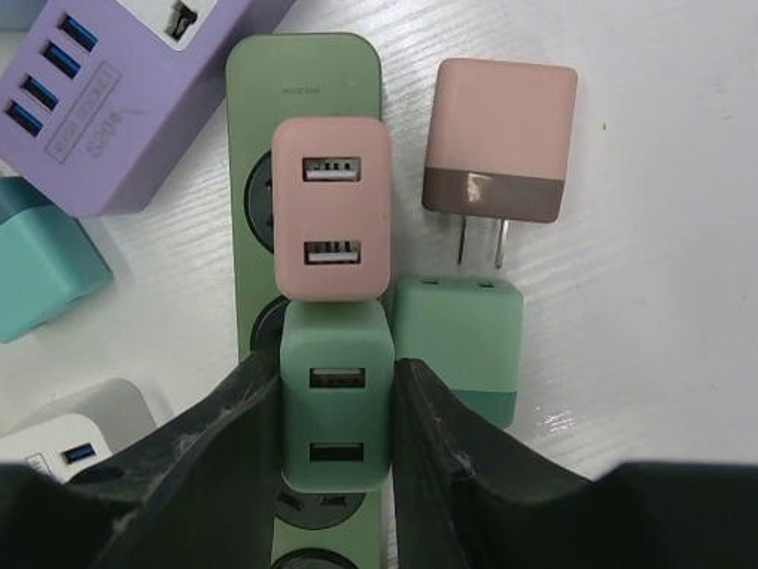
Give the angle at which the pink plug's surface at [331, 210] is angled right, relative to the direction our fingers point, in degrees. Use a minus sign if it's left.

5

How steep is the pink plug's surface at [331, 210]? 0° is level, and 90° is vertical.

10°.

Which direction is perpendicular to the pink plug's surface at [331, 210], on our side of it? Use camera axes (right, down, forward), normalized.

(0.11, 0.14, -0.98)

